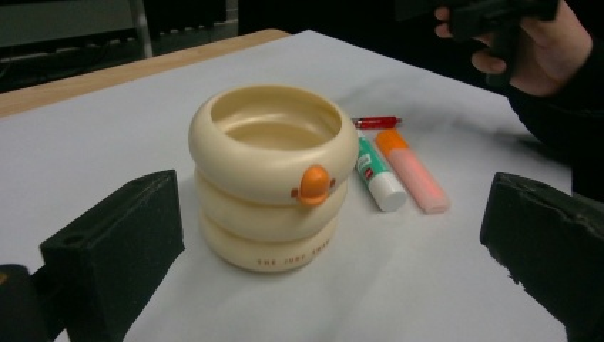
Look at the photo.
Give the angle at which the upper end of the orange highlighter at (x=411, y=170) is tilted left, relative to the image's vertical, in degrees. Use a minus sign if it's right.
36
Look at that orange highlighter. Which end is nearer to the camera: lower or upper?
lower
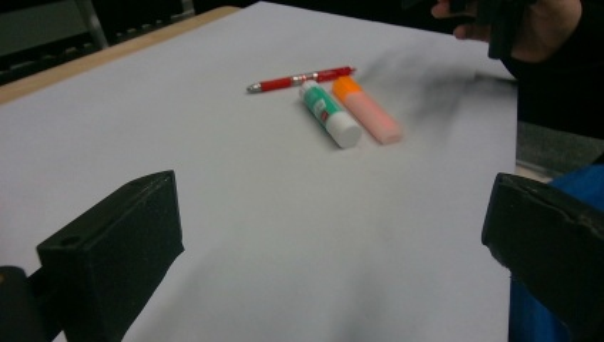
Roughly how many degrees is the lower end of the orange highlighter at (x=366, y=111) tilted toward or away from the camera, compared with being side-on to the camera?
44 degrees toward
